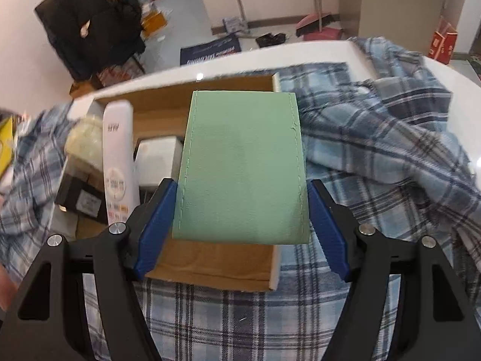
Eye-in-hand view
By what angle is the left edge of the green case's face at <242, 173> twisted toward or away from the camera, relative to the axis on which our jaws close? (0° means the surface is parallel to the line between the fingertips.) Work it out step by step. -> Normal (right, down, forward): x=-0.02, y=-0.32, z=-0.95
Line between the fingertips: x=1.00, y=0.00, z=0.01
Result: 2 degrees away.
